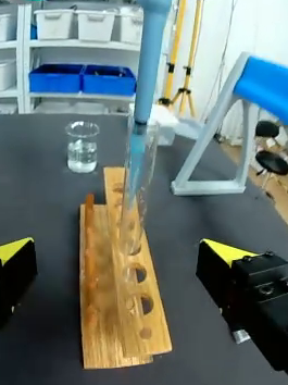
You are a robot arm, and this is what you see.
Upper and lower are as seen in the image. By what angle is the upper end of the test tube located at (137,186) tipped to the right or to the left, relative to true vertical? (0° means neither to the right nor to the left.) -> 2 deg left.
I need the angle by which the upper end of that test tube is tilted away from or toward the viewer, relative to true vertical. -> 1 deg toward.
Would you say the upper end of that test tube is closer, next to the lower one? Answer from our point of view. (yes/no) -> Yes.
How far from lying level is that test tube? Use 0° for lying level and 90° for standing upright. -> 88 deg.
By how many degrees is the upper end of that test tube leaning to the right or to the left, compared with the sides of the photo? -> 8 deg right.
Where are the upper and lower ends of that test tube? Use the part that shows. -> (146,117) and (127,255)
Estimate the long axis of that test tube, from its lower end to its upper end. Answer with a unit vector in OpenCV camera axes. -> [0.12, -0.76, -0.64]
